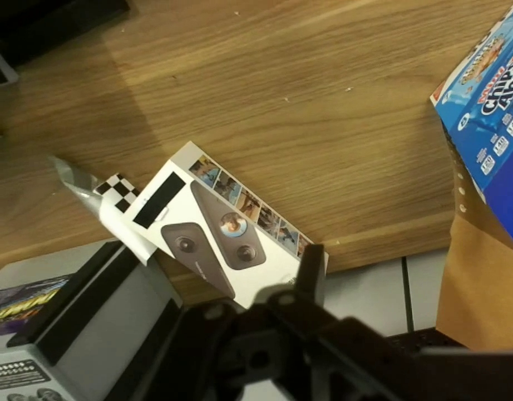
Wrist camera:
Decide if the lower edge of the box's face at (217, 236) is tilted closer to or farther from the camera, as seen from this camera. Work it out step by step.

Normal (right, down, forward): (-0.23, 0.46, -0.86)
Result: Farther.

